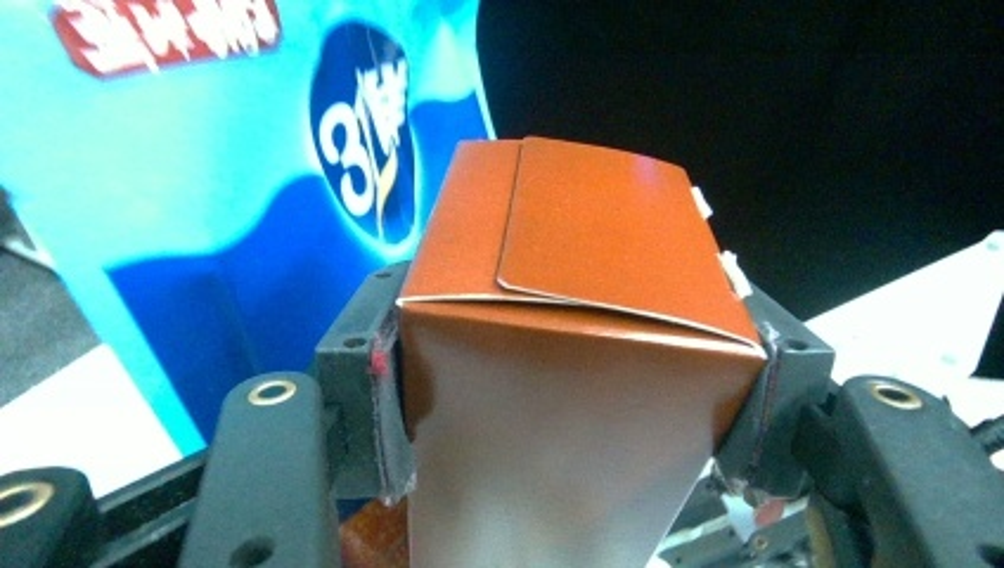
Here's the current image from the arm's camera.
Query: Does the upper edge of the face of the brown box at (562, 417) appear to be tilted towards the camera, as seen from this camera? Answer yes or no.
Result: yes
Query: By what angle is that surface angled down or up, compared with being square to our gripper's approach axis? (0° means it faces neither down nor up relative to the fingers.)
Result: 15° down
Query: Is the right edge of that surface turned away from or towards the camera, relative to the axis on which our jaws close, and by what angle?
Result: 3° towards the camera
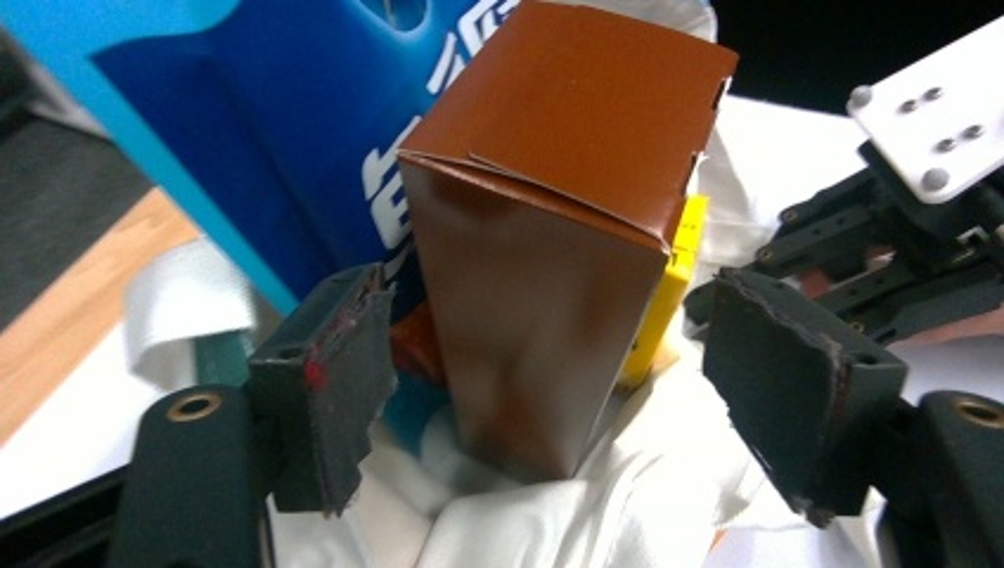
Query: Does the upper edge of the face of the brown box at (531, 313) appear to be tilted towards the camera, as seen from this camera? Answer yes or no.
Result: yes
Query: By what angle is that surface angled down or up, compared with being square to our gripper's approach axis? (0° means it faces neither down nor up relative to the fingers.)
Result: 36° down
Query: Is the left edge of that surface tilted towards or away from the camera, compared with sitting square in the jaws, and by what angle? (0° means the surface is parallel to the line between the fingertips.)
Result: 25° away from the camera
